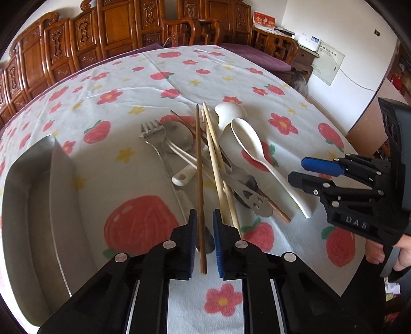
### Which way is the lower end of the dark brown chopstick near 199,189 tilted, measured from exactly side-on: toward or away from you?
toward

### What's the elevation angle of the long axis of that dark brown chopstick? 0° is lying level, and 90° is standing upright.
2 degrees

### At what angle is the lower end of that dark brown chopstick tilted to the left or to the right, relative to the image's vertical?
right by 2 degrees

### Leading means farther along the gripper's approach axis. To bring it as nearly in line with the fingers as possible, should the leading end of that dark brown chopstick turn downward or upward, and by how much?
turn it down by 42 degrees

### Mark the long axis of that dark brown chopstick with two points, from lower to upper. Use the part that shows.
203,274 and 197,104

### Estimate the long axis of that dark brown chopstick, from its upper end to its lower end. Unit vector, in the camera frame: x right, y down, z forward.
x=0.05, y=0.82, z=-0.58

